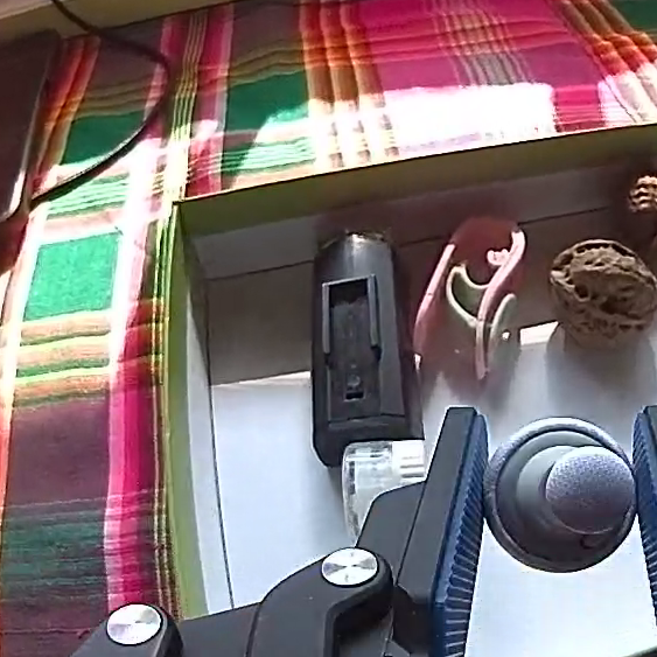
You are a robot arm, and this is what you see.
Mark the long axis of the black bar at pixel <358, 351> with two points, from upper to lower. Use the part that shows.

<352, 233> and <368, 468>

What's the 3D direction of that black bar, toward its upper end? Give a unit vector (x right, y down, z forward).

(-0.02, -0.84, 0.55)

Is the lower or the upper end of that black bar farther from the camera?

upper

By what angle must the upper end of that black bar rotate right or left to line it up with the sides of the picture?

turn it 4 deg right

